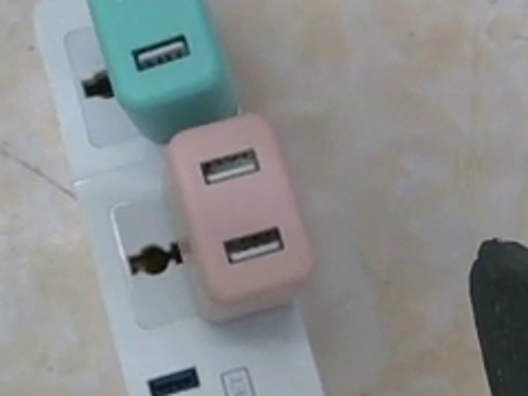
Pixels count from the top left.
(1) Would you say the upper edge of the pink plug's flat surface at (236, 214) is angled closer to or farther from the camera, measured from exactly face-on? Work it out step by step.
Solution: Normal (right, down, forward): [0.11, -0.18, -0.98]
Result: Farther
